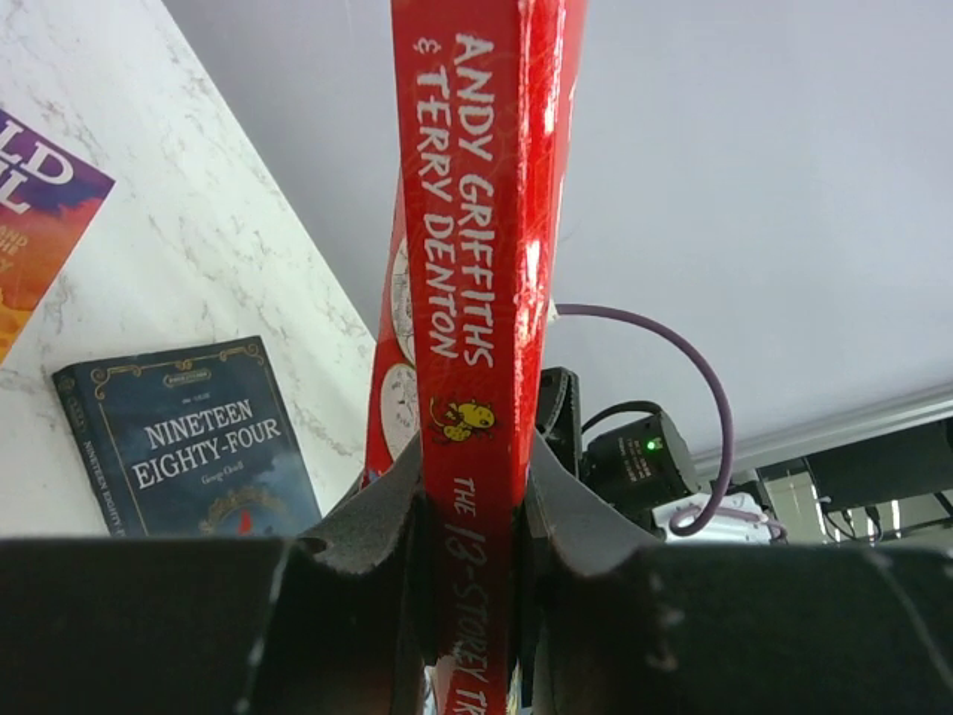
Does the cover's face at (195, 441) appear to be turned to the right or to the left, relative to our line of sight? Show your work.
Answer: Normal (right, down, forward): x=0.88, y=-0.31, z=-0.35
Result: right
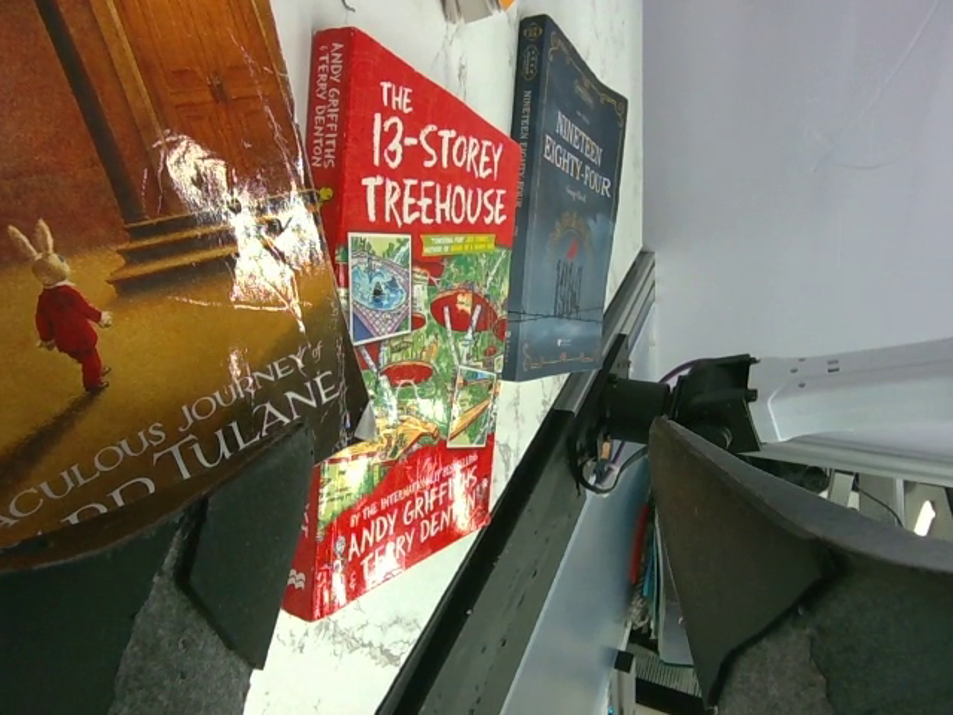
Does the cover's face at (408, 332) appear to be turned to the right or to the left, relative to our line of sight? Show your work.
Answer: Normal (right, down, forward): x=0.88, y=0.11, z=-0.47
Result: right
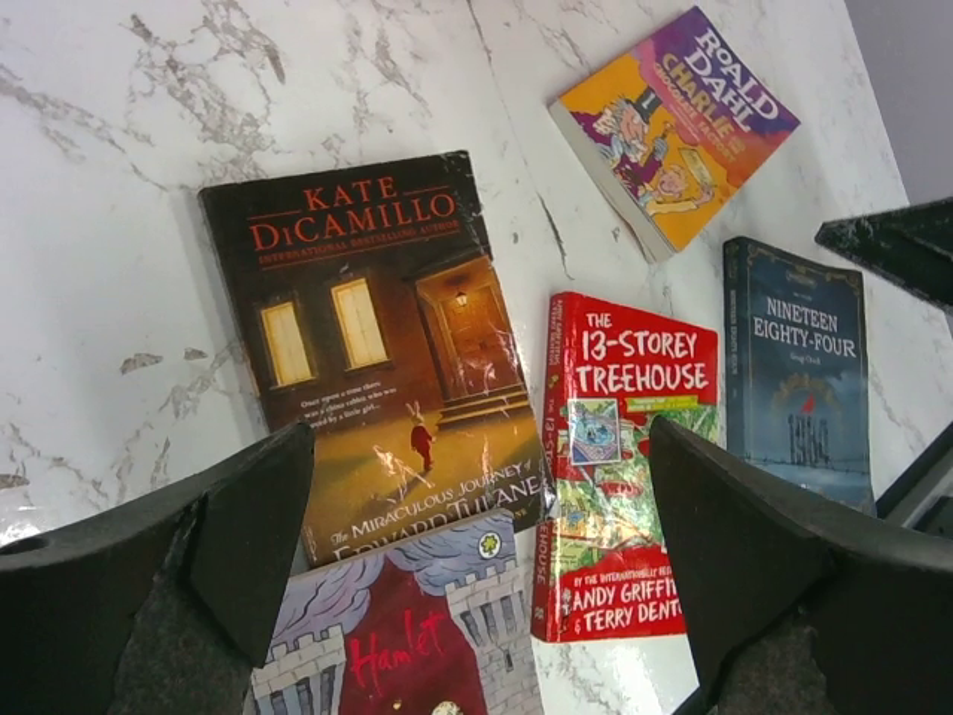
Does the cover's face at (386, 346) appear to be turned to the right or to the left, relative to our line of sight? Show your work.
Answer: Normal (right, down, forward): x=0.37, y=-0.08, z=-0.93
Result: right
